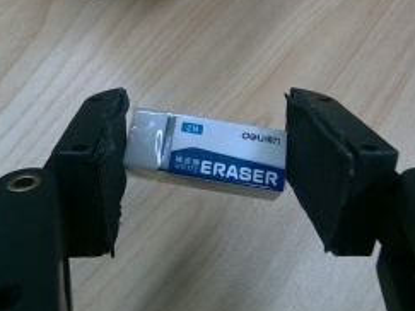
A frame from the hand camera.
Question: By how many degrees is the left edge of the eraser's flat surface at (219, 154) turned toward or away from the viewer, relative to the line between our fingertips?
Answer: Toward by 3 deg.

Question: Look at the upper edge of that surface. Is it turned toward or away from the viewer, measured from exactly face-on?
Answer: Away.

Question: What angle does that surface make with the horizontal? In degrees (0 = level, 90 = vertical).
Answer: 5 deg.

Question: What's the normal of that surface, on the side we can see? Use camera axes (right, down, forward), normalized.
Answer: (0.12, -0.29, -0.95)

